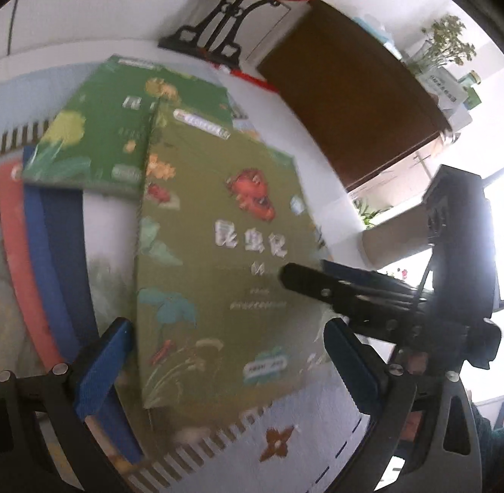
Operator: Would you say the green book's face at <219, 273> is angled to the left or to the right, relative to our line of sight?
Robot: right
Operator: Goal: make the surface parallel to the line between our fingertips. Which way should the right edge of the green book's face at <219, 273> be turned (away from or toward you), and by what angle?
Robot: turn it 32 degrees toward me
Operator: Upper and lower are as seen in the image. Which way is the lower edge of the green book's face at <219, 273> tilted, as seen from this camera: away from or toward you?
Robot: toward
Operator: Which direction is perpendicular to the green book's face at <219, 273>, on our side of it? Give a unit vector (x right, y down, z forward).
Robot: [0.62, -0.34, -0.71]
